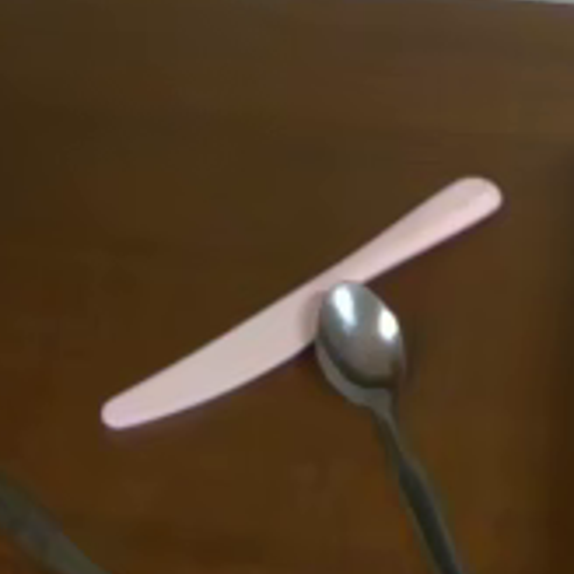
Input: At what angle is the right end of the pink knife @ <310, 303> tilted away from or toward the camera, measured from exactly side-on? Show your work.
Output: Ends: right <491, 179>; left <114, 437>
Axis, left to right (right, down, forward): [0.72, -0.47, 0.52]
Result: 33 degrees away from the camera
